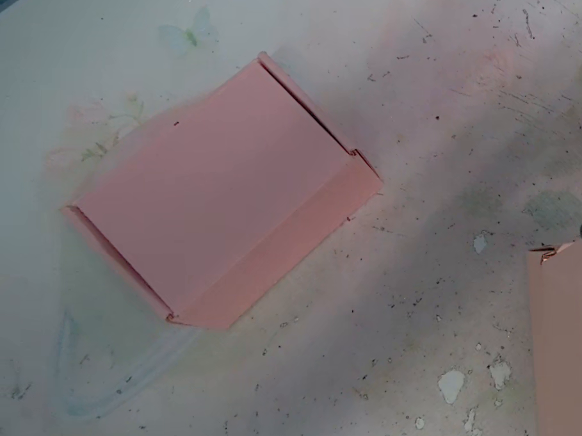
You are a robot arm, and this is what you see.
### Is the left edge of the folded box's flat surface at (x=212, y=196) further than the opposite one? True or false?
True.

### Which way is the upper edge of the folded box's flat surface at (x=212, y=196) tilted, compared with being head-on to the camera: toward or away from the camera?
Away from the camera.

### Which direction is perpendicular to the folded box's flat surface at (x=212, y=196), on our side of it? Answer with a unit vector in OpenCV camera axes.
[-0.49, -0.32, -0.81]

